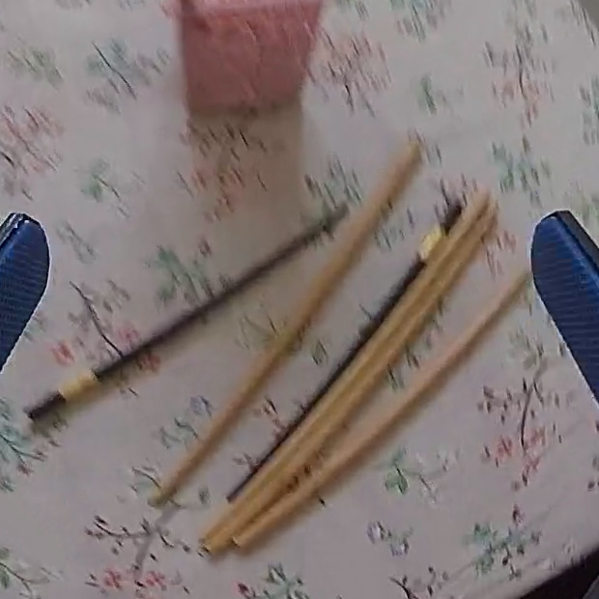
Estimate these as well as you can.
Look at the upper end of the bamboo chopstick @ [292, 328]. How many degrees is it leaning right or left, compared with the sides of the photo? 36° right
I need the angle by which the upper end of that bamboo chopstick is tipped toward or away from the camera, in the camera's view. 11° away from the camera
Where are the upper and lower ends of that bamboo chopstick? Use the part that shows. [417, 140] and [156, 504]
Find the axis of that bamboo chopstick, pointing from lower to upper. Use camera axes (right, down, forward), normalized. (0.55, -0.80, 0.22)
